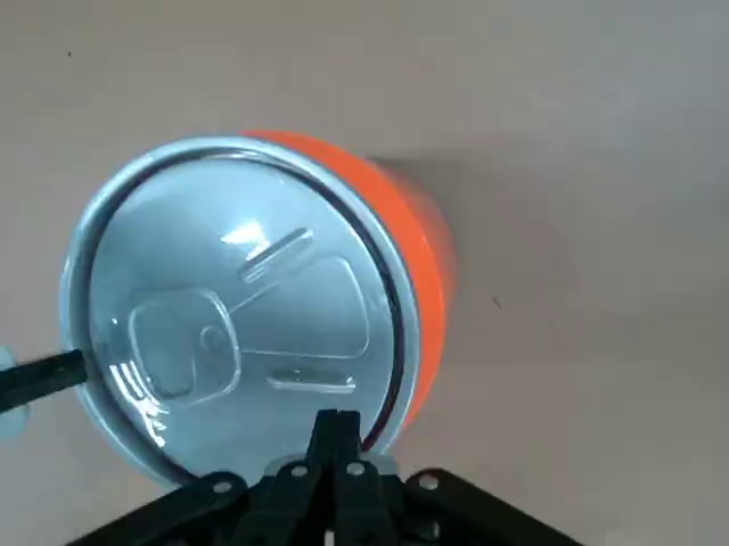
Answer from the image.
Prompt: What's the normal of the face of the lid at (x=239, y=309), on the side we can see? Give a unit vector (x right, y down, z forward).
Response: [-0.21, 0.14, -0.97]

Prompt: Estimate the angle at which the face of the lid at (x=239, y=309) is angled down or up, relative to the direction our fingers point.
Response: Down by 1 degree.

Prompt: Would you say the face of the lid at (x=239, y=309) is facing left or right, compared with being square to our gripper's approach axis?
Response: Left.

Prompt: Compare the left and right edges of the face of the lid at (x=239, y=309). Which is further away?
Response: The left edge.

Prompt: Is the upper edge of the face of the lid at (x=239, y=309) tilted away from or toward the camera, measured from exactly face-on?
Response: Toward the camera.

